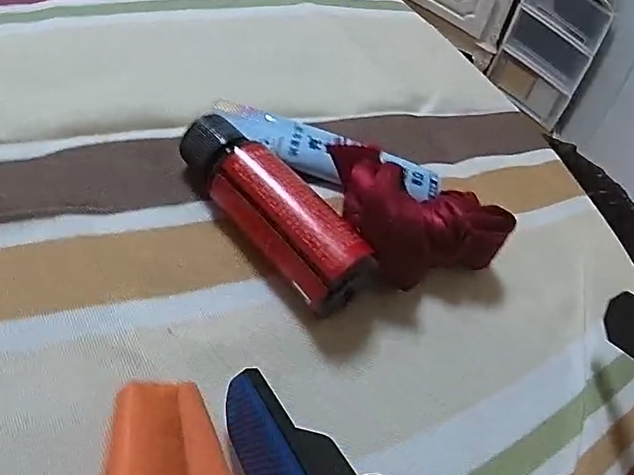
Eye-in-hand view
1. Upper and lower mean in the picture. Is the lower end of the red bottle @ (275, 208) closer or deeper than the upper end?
closer
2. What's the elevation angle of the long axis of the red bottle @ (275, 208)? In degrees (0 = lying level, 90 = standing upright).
4°
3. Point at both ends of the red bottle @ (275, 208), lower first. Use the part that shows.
(354, 295) and (191, 125)
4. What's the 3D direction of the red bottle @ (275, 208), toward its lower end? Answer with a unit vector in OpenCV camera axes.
x=0.66, y=0.67, z=-0.34
